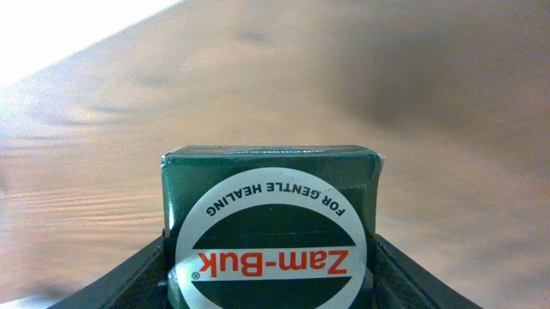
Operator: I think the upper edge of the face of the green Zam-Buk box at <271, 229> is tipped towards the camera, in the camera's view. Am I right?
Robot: Yes
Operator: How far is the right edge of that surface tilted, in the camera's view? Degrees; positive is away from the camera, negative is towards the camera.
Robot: 2
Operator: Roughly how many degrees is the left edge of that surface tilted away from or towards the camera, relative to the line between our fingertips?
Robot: Towards the camera by 3°
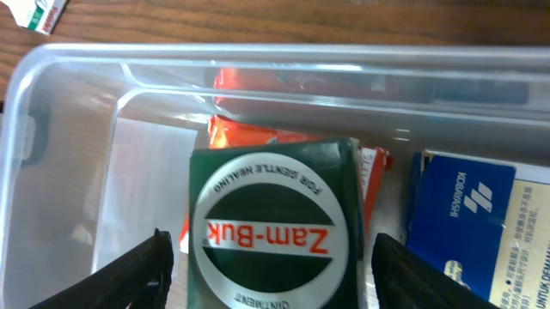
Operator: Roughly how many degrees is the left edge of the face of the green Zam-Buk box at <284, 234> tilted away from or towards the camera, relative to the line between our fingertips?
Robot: Away from the camera by 10°
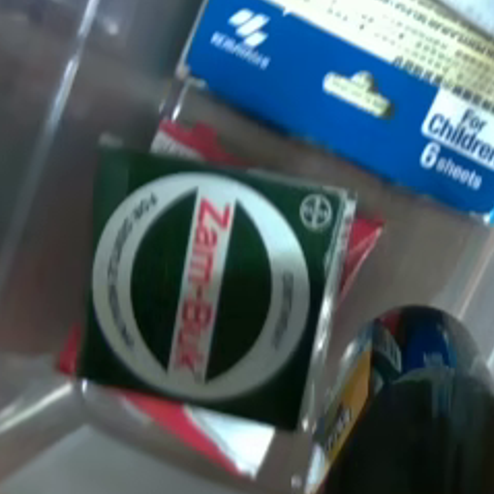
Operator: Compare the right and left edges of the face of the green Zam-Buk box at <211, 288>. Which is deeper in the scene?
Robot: The left edge
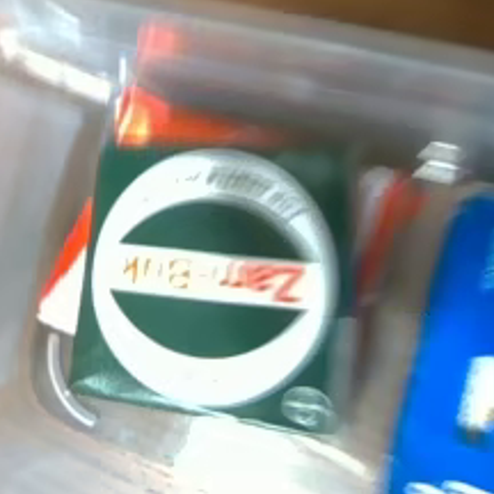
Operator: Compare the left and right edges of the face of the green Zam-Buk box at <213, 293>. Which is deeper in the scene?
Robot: The left edge
